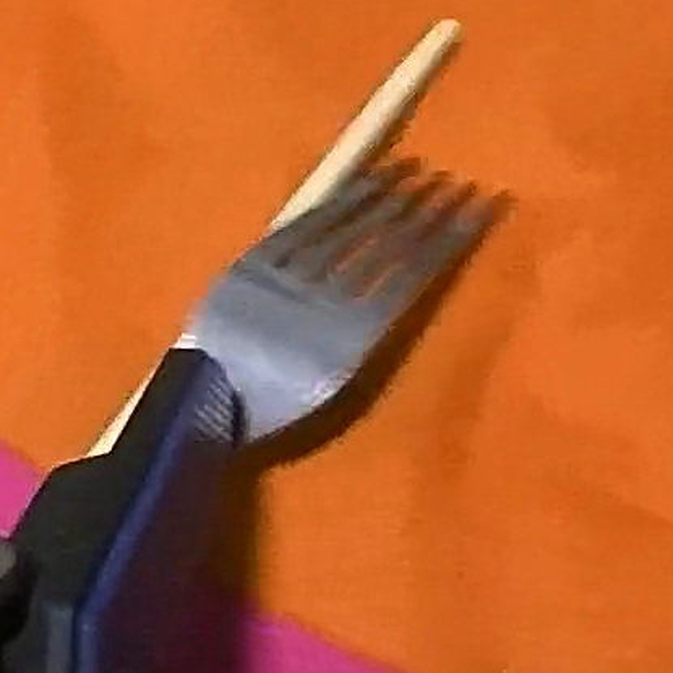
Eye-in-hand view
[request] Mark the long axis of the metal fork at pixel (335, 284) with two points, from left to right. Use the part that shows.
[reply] (205, 400) and (465, 167)
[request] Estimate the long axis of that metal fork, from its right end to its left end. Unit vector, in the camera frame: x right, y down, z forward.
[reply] (-0.59, 0.56, -0.58)
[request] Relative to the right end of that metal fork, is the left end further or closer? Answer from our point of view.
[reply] Closer.
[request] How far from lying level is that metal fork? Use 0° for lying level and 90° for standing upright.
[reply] 14°.
